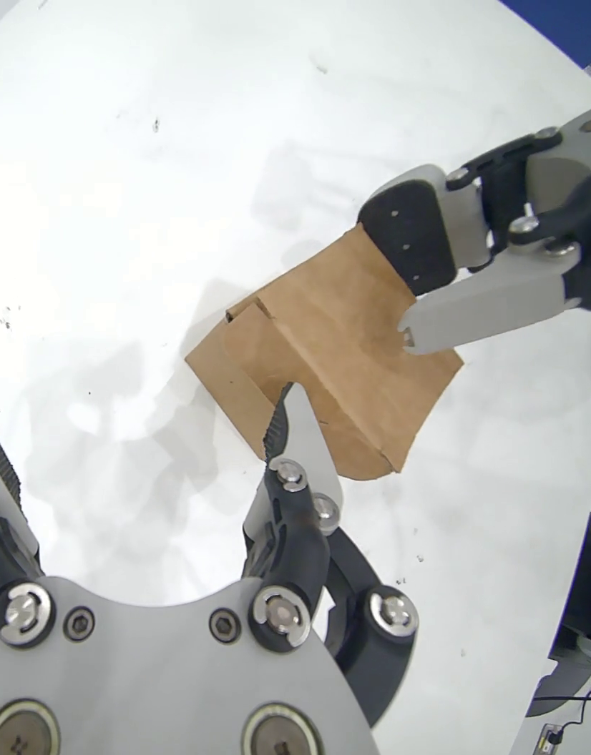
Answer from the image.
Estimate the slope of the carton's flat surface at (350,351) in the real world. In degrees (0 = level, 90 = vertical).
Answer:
13°
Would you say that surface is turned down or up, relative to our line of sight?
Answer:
up
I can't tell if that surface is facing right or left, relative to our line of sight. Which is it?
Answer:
right
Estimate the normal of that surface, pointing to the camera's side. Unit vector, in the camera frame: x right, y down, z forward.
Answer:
x=0.62, y=-0.29, z=-0.73
